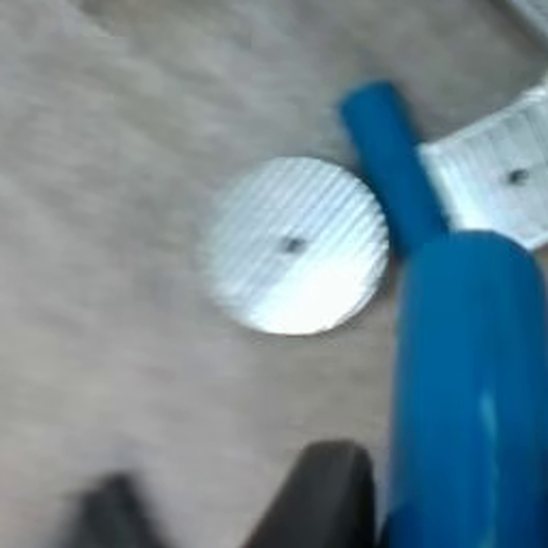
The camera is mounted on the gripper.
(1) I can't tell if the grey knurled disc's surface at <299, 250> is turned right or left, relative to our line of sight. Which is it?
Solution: Left.
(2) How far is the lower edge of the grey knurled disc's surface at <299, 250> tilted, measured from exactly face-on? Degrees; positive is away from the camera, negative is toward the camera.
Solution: -6
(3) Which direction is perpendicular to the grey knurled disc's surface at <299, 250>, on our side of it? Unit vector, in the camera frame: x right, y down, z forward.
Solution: (-0.22, -0.09, -0.97)
